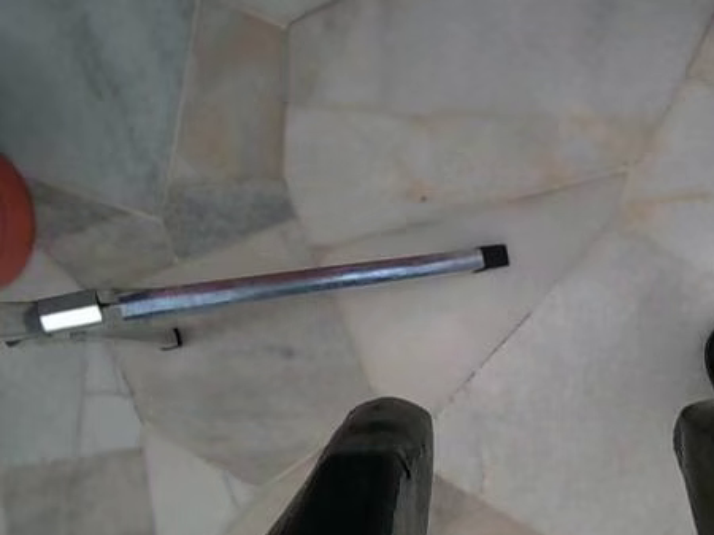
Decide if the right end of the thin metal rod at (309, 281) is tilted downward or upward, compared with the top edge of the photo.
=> Up.
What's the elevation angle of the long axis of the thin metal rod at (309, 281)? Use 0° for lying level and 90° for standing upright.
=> 51 degrees.
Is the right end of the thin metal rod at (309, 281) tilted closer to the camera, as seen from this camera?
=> No.
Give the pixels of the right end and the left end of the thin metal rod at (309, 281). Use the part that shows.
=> (486, 256) and (105, 310)
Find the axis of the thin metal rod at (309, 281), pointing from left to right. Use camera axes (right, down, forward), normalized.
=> [0.88, -0.13, 0.45]
